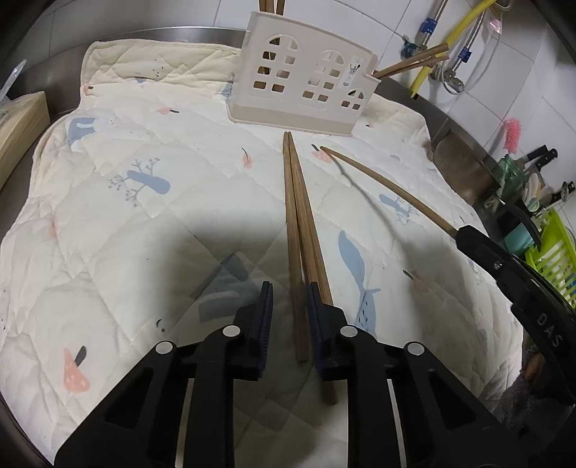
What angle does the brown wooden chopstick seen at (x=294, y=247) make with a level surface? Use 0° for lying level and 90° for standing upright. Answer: 0°
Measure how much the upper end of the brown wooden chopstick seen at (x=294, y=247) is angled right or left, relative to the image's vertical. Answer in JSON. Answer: {"direction": "left", "degrees": 4}
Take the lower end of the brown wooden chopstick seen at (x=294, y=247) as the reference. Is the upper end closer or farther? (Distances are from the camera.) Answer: farther
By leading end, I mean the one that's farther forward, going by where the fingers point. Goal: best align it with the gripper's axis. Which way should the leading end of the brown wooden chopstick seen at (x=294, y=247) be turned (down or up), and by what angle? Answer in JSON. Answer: {"turn": "down", "degrees": 39}
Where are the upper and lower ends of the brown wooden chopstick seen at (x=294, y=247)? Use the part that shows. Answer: (x=284, y=132) and (x=302, y=362)
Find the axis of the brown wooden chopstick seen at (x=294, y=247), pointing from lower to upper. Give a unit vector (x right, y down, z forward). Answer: x=-0.05, y=-0.81, z=0.58
